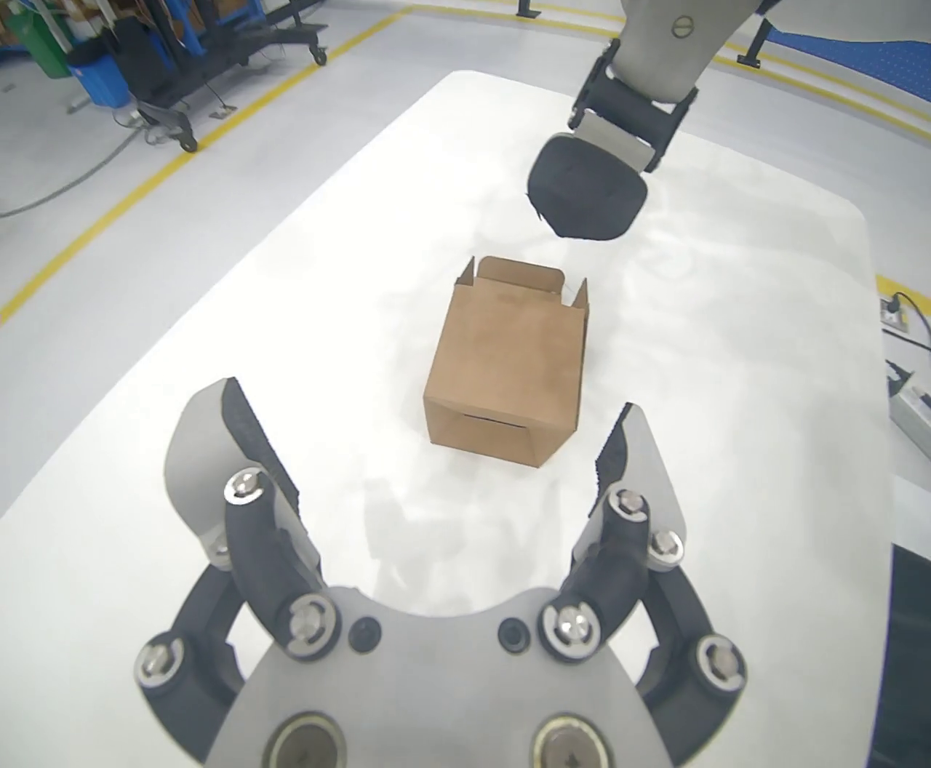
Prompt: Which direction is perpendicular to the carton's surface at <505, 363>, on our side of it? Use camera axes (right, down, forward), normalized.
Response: (0.05, -0.44, -0.90)

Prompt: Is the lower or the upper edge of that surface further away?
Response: Upper.

